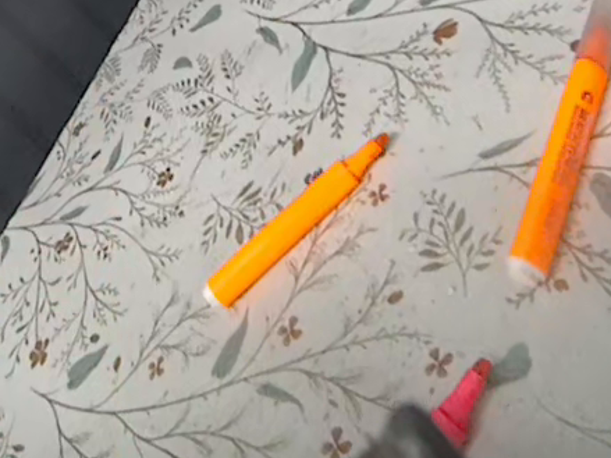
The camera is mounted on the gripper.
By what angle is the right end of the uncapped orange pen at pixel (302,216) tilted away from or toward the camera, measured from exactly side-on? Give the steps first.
Ends: right (390,134); left (212,299)
Axis, left to right (right, down, forward): x=0.76, y=-0.64, z=-0.12
Result: Toward by 7 degrees.
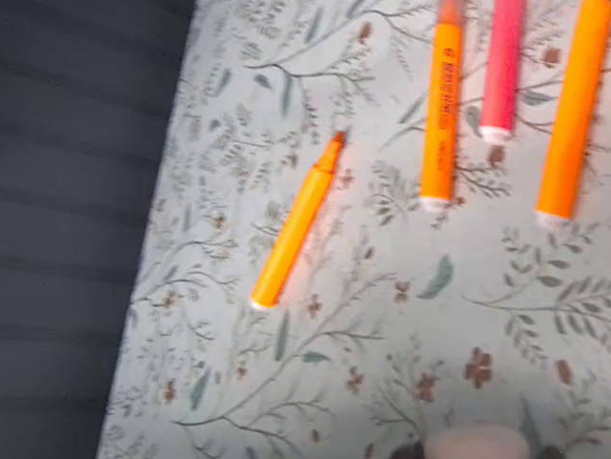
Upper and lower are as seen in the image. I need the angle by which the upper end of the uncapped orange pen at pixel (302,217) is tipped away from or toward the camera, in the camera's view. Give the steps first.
Ends: upper (341,132); lower (260,307)
Axis, lower to upper (right, down, forward): x=0.41, y=-0.86, z=-0.29
Result: Toward by 17 degrees.
